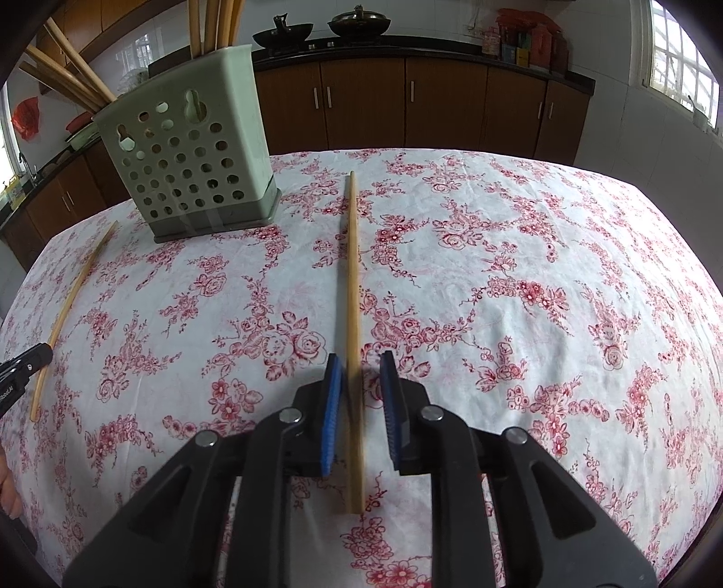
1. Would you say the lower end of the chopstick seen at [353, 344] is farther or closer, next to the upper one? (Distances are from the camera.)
closer
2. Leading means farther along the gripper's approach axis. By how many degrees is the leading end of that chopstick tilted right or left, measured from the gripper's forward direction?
left by 2°
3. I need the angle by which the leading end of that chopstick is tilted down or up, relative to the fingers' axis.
up by 36°
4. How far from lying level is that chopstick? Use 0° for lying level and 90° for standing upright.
0°
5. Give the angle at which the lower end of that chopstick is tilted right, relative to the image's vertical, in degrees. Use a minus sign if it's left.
1
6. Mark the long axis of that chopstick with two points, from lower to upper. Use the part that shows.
[356, 514] and [352, 171]
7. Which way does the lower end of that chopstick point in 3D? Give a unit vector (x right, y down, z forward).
x=0.03, y=0.77, z=-0.64
